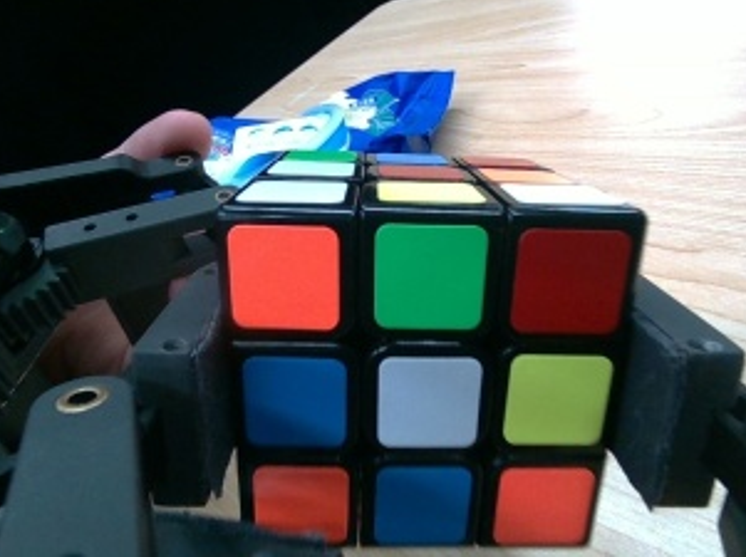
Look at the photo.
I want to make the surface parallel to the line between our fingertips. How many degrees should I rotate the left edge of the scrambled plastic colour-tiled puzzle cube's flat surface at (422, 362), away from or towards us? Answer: turn it 2 deg away from us
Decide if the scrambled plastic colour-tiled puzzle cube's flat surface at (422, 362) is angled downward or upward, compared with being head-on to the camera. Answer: down
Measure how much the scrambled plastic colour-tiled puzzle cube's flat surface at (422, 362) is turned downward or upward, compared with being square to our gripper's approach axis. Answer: 3 deg up
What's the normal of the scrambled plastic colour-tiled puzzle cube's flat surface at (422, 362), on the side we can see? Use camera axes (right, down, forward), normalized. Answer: [0.05, 0.30, -0.95]
